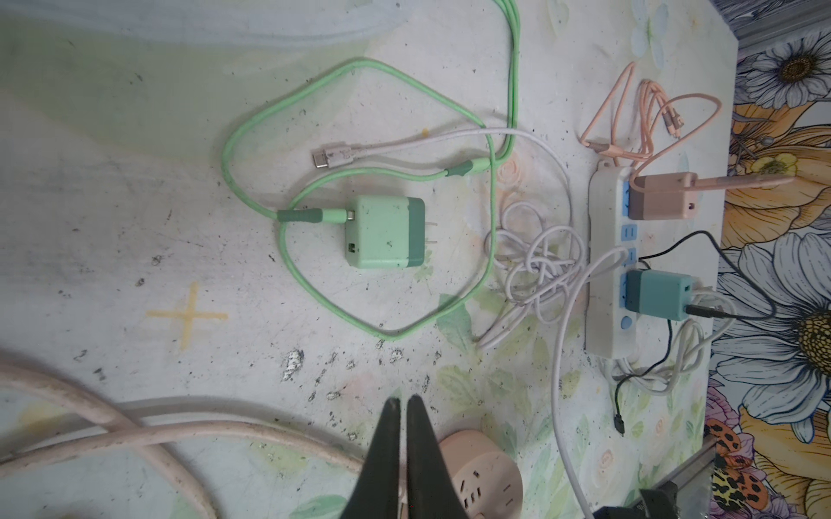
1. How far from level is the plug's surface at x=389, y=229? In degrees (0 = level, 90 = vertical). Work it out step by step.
Normal (right, down, forward): (0.47, 0.09, -0.88)
Up: (0.52, 0.08, -0.85)
Result: 3 deg
